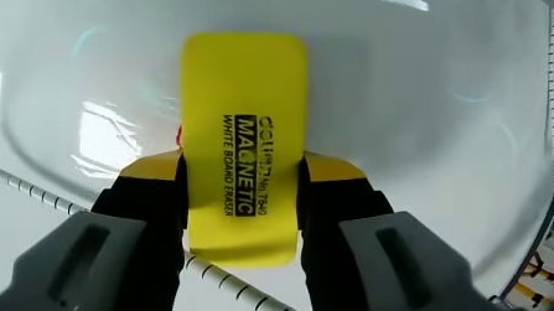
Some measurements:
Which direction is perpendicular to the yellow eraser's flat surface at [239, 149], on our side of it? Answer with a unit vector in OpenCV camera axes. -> x=0.12, y=0.30, z=-0.95
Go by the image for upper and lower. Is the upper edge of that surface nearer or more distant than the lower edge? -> Nearer
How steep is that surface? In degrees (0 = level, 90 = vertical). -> 1 degree
